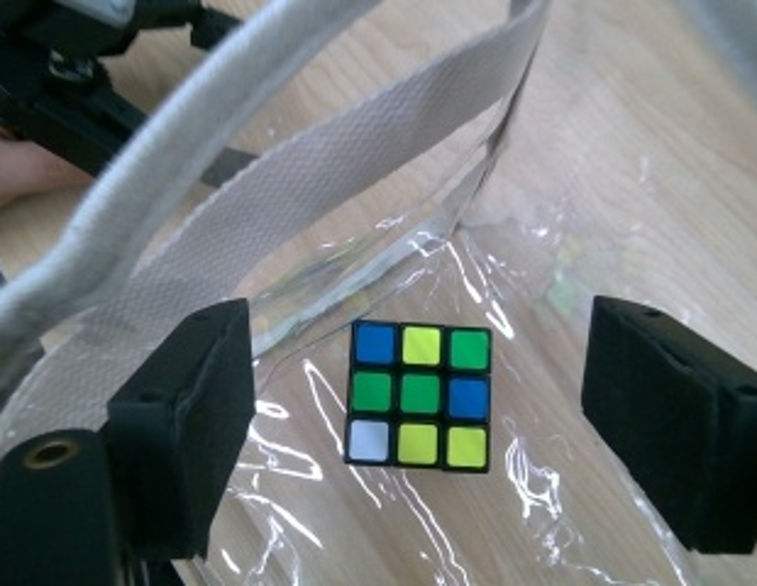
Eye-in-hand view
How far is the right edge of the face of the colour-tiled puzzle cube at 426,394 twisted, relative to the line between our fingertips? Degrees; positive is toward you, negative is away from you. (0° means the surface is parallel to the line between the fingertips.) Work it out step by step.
Normal (right, down, forward): [-0.04, -0.18, -0.98]
Line between the fingertips: [1.00, 0.01, 0.02]
Result: 3
